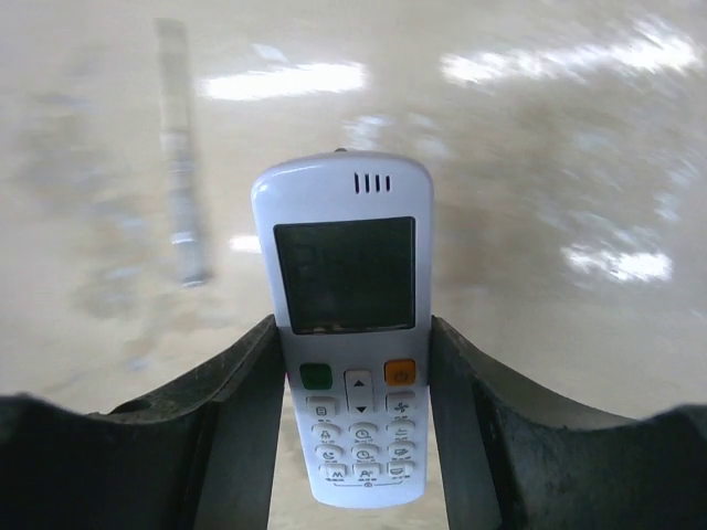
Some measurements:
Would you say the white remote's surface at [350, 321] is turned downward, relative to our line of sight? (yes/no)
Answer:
yes
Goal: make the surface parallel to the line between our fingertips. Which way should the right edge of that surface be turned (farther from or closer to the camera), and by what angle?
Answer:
0 degrees
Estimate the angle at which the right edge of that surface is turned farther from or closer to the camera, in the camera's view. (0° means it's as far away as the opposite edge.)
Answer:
2 degrees closer
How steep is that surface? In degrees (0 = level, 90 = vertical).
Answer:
22 degrees
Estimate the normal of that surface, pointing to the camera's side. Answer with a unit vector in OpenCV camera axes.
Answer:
[-0.03, 0.45, -0.89]
